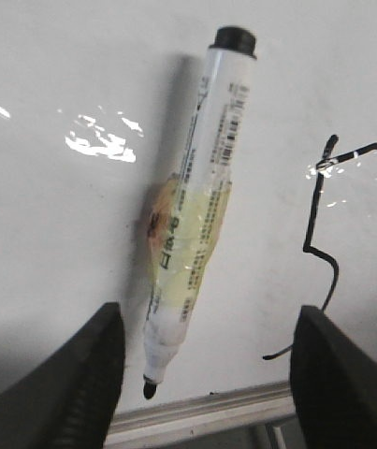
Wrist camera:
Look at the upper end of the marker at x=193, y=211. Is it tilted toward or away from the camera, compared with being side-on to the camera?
Toward

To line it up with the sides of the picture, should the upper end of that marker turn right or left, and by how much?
Turn it 13° left

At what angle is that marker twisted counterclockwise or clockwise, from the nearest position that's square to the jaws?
11° clockwise

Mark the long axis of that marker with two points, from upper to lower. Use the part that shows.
x=236, y=27 and x=149, y=398

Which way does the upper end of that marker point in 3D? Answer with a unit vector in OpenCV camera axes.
(0.22, -0.94, -0.25)

